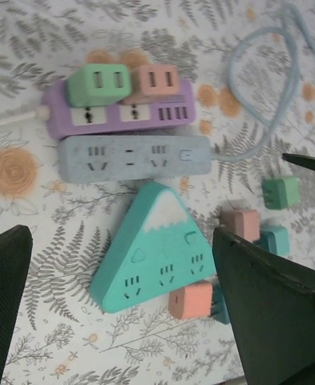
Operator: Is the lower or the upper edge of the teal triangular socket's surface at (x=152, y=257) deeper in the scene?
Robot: the lower edge
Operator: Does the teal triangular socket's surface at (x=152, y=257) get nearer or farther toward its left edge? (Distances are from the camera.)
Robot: nearer
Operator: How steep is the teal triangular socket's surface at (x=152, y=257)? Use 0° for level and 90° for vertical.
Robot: 11 degrees
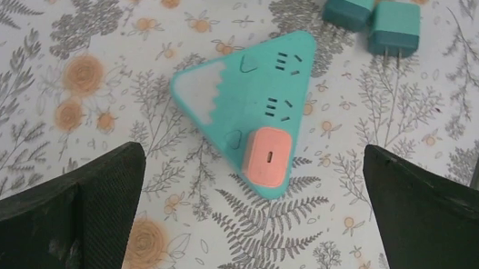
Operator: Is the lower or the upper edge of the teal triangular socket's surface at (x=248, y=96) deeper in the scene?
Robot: the upper edge
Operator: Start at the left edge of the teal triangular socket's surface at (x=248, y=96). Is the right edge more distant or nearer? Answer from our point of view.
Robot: more distant
